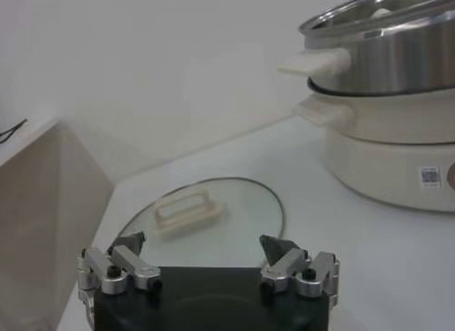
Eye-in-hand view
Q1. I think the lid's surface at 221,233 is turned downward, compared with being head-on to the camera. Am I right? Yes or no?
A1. no

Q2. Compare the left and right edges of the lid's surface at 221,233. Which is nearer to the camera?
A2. right

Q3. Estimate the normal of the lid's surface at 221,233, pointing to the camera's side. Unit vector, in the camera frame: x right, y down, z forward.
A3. (-0.28, -0.84, -0.47)

